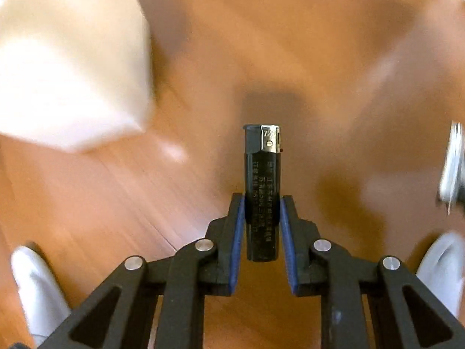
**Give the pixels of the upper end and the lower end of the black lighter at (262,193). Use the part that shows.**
(261,124) and (263,262)

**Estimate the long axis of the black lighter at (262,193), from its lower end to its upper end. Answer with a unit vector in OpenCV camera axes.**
[-0.02, -0.99, -0.11]

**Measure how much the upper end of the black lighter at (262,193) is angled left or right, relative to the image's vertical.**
1 degree left

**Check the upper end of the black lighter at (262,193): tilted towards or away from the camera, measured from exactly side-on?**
Towards

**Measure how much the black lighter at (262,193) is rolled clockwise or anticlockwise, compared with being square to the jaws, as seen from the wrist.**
1 degree anticlockwise

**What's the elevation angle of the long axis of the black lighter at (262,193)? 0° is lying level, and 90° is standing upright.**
11 degrees

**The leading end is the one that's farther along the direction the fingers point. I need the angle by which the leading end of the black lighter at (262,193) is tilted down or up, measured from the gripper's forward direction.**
73 degrees up

